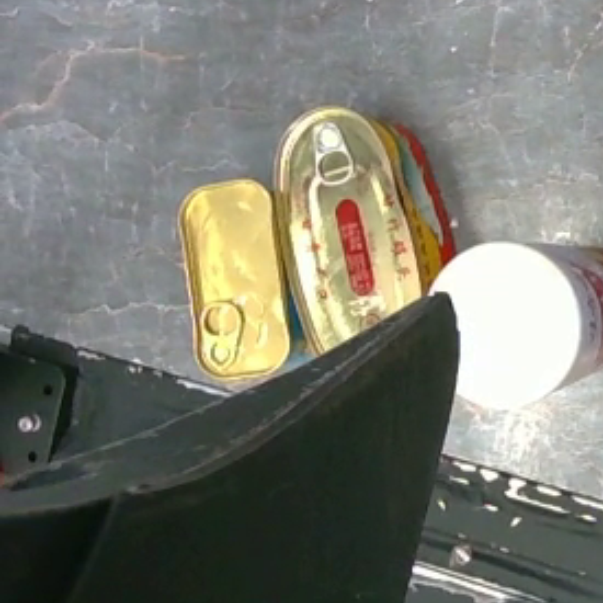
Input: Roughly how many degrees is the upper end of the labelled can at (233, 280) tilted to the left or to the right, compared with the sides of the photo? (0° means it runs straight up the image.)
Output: left by 7°
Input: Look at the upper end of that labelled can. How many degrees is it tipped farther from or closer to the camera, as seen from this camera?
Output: farther by 3°
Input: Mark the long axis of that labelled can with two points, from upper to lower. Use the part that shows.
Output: (221, 181) and (244, 379)
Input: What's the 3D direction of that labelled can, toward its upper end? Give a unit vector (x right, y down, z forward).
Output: (-0.13, -0.99, 0.03)
